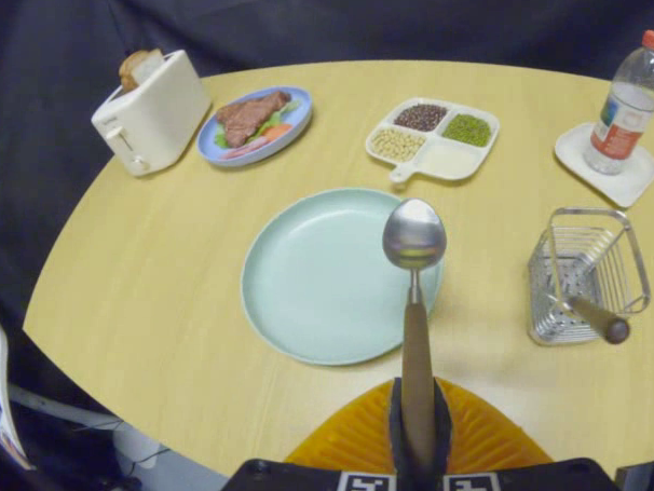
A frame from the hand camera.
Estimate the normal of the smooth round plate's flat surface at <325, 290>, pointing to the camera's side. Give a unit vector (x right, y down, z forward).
x=-0.24, y=-0.51, z=-0.83
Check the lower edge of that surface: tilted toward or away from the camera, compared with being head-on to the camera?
Toward
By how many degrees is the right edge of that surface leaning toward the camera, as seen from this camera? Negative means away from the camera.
16
